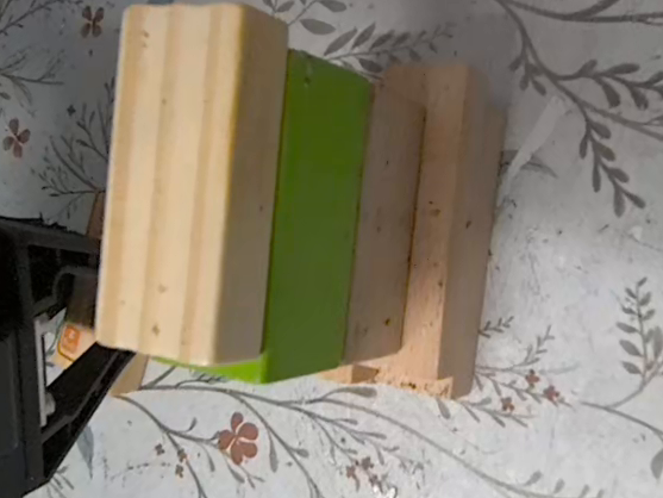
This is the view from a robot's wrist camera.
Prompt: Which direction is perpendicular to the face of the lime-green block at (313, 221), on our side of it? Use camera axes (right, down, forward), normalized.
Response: [0.84, 0.13, -0.53]

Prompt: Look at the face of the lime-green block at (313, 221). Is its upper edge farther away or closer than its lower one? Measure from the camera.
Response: Closer.

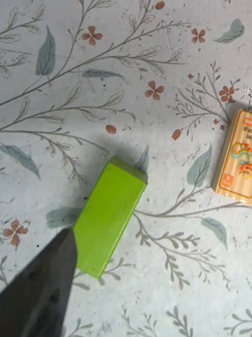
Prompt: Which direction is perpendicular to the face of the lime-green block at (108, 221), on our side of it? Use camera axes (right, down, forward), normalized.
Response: [-0.07, 0.15, -0.99]

